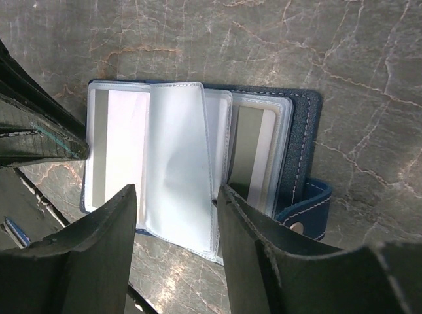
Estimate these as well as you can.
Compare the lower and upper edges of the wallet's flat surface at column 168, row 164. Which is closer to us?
upper

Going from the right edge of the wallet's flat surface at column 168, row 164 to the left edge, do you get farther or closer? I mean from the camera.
farther

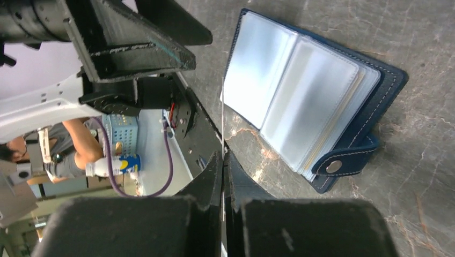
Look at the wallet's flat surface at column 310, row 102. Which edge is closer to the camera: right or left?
right

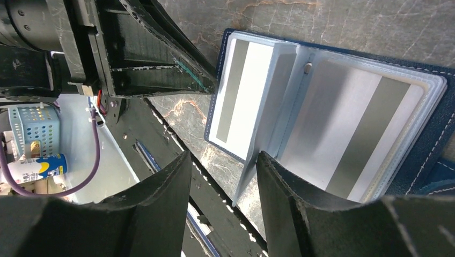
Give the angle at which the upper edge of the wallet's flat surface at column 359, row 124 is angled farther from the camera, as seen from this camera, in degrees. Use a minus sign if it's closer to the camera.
-7

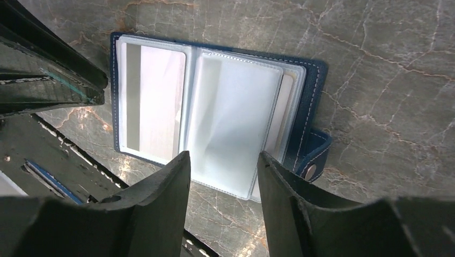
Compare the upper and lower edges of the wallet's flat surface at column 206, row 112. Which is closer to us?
upper

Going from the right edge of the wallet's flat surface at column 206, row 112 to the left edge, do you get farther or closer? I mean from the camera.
farther

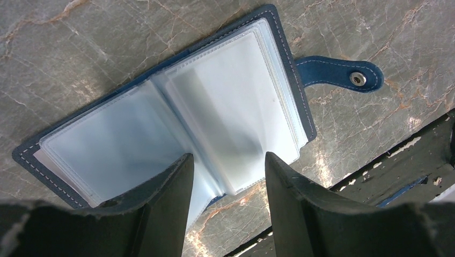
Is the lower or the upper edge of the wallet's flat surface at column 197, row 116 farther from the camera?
lower

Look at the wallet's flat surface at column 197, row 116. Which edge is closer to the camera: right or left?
left

